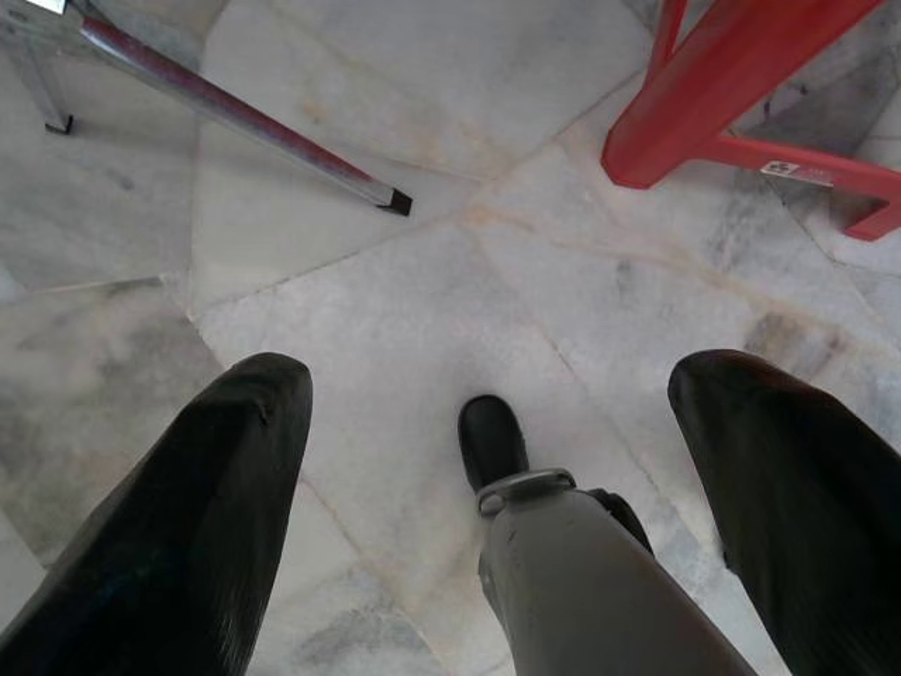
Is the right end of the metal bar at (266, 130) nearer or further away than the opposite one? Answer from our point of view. Further away
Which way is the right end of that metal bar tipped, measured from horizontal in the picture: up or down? Down
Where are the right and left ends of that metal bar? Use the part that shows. (410, 210) and (81, 26)
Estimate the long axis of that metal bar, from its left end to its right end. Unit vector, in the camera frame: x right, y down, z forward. x=0.51, y=0.13, z=0.85
